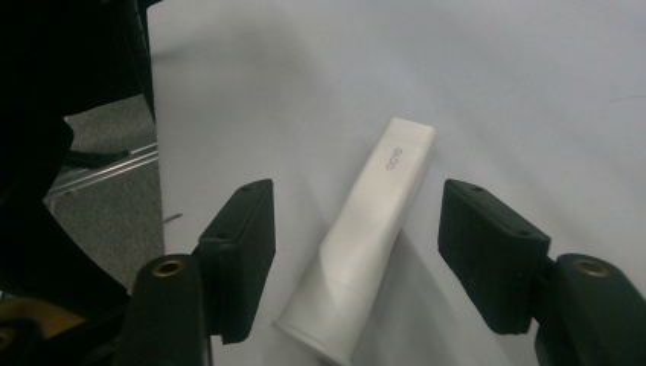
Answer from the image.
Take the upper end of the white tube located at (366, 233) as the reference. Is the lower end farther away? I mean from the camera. No.
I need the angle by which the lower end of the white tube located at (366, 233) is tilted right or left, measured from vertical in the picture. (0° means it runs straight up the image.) 25° left.
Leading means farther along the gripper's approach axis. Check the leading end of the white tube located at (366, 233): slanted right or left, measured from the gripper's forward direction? Right.
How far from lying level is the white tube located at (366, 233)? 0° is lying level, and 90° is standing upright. 3°.
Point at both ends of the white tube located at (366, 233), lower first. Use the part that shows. (312, 351) and (417, 121)
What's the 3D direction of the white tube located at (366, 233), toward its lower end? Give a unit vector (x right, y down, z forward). (-0.44, 0.75, -0.49)
